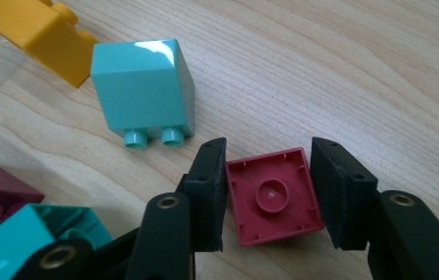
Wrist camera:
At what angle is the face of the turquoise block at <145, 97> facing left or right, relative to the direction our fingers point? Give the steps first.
Normal (right, down, forward): (-0.02, 0.49, -0.87)
Fingers: (0.10, -0.31, 0.95)
Result: right by 4°

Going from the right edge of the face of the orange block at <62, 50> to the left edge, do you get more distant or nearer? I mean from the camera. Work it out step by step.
Normal (right, down, forward): (0.79, 0.54, -0.28)
Result: nearer

